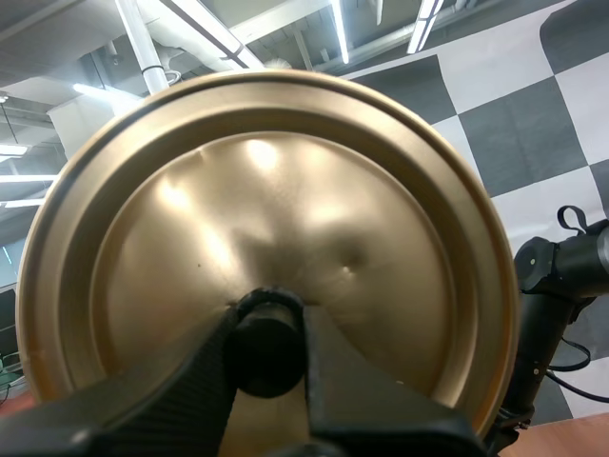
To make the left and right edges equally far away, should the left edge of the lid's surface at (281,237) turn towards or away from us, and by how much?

turn it towards us by 5 degrees

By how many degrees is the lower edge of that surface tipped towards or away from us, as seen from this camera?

away from us by 1 degree

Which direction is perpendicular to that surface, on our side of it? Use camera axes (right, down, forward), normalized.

(-0.02, -0.01, -1.00)

